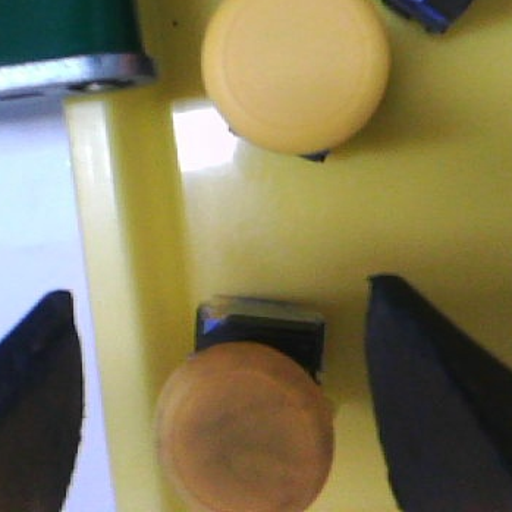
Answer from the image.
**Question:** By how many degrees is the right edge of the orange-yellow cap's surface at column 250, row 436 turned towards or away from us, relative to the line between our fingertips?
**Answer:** Towards by 5°.

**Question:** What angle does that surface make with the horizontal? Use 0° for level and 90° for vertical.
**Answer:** 2°.

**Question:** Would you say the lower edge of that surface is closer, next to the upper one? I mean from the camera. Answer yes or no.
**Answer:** No.

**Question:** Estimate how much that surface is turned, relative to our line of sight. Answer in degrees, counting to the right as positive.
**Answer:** -3

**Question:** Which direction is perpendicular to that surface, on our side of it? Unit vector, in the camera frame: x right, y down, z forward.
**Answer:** x=-0.04, y=0.12, z=-0.99

